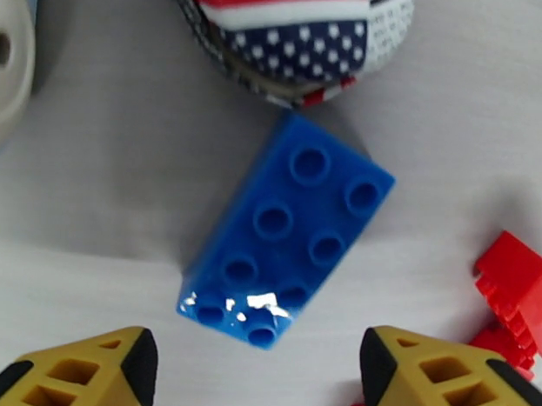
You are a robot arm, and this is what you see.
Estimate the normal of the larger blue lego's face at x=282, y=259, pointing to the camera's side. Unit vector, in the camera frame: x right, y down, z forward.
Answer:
(0.09, 0.33, -0.94)
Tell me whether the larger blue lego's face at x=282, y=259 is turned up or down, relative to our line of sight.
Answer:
Down
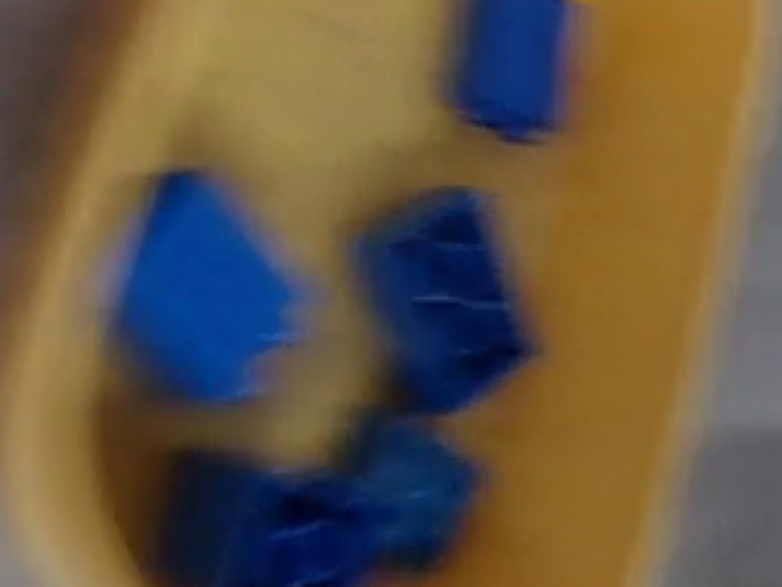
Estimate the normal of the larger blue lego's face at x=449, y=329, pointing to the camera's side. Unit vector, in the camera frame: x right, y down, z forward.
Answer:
(0.39, 0.06, -0.92)
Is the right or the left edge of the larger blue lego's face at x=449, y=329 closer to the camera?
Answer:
The left edge
